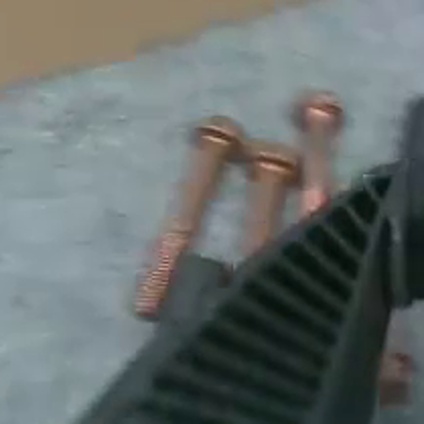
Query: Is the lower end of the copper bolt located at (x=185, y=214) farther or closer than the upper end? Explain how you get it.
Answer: Ends: lower (x=139, y=316); upper (x=228, y=118)
Axis, upper to lower (right, down, forward): (-0.31, 0.80, -0.51)
Result: closer
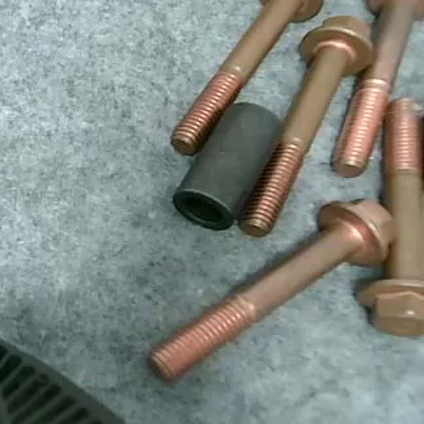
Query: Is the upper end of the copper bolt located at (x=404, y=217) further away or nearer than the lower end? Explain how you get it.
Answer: Ends: upper (x=406, y=98); lower (x=400, y=335)
Axis, lower to upper (right, down, forward): (0.14, -0.83, 0.54)
Result: further away
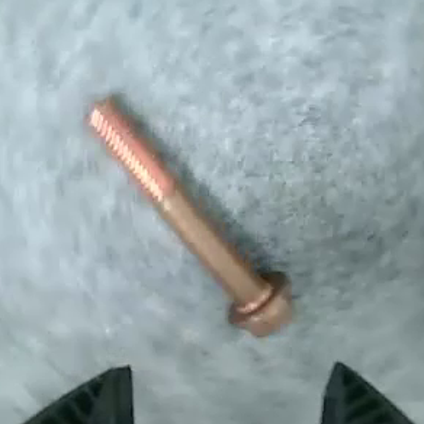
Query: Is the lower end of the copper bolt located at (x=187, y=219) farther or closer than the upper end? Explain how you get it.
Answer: Ends: lower (x=278, y=329); upper (x=94, y=105)
Axis, upper to lower (right, down, forward): (0.61, 0.75, 0.26)
Result: farther
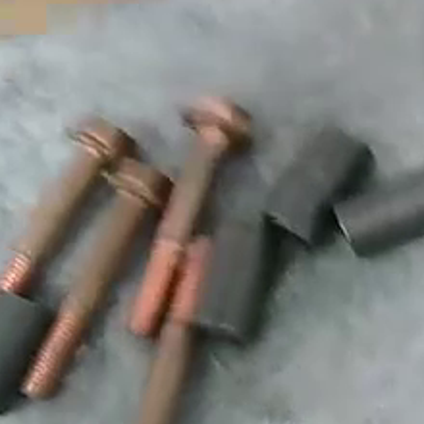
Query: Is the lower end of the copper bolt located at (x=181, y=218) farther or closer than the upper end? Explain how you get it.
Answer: Ends: lower (x=138, y=335); upper (x=225, y=100)
Axis, upper to lower (right, down, forward): (-0.34, 0.92, -0.20)
Result: closer
